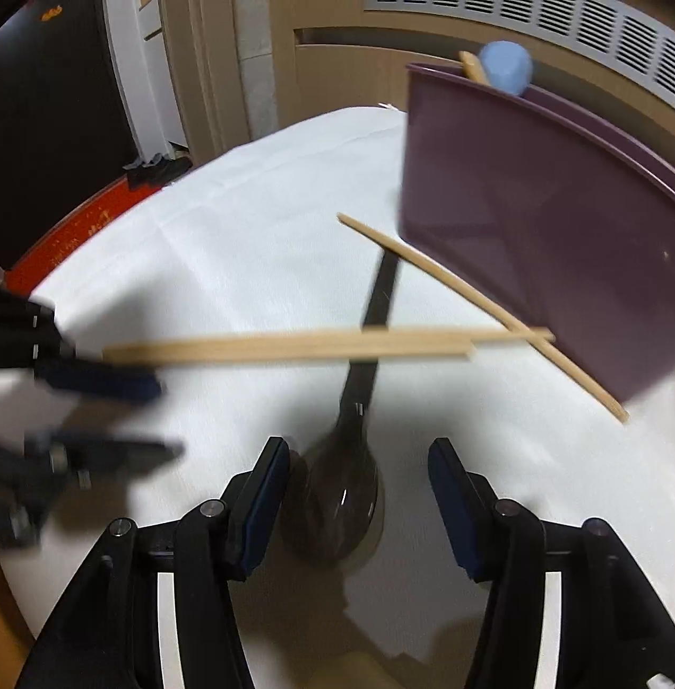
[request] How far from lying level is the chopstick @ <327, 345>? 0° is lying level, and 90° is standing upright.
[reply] 0°
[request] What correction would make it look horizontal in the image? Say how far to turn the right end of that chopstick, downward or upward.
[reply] turn it 3° downward
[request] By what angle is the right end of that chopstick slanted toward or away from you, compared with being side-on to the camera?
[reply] 5° toward me
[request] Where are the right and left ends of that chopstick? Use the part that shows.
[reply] <552, 336> and <103, 359>
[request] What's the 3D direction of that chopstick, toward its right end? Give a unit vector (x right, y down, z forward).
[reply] [1.00, -0.05, -0.02]
